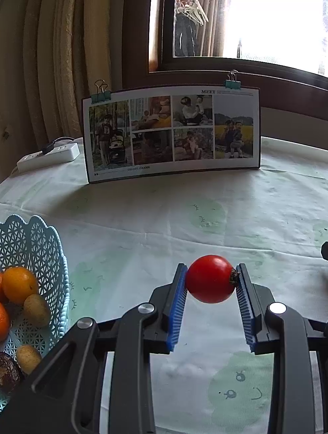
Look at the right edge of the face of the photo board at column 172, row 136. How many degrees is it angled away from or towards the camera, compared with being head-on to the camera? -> 2° away from the camera
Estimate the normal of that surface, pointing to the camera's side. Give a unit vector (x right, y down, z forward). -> [0.01, 0.37, -0.93]
